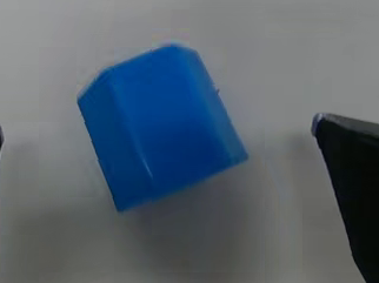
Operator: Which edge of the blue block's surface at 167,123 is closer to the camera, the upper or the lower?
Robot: The lower edge.
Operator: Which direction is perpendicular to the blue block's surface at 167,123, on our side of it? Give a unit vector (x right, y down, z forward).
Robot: (0.09, -0.24, -0.97)
